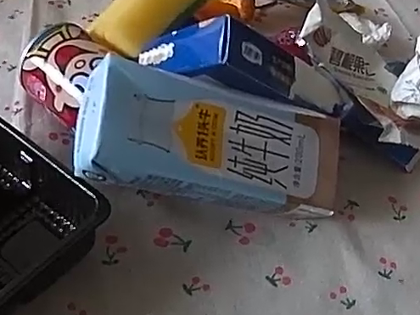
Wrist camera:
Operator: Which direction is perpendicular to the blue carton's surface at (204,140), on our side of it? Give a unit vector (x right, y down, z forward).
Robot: (0.45, -0.18, -0.88)
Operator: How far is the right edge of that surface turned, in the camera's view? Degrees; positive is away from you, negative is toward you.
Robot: 27
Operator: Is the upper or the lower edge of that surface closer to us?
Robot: The lower edge.
